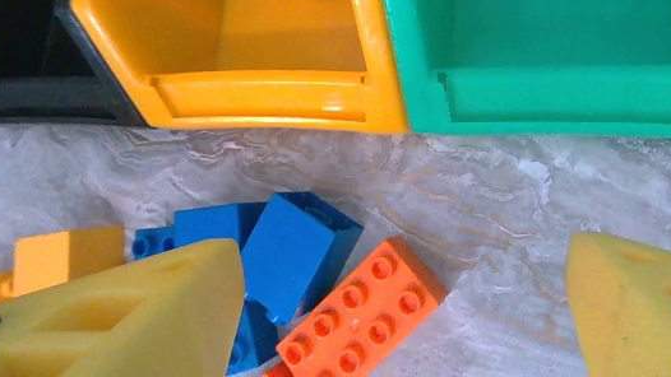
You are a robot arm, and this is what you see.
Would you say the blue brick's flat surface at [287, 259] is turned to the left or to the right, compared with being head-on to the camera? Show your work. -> Normal (right, down, forward): [-0.39, 0.01, -0.92]
Result: left
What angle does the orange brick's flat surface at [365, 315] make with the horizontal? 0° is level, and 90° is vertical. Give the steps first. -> Normal (right, down, forward): [-0.39, 0.00, -0.92]
Up: [-0.40, 0.03, -0.92]
Result: 1 degree
